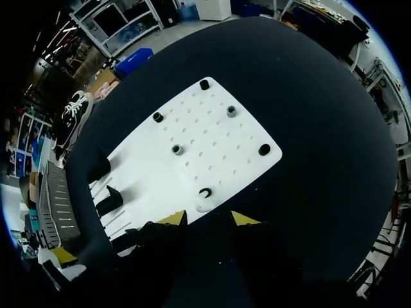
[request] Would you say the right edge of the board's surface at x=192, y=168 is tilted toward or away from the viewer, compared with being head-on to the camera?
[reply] toward
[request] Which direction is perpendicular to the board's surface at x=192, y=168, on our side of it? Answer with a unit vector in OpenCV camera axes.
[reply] (-0.19, -0.23, -0.95)
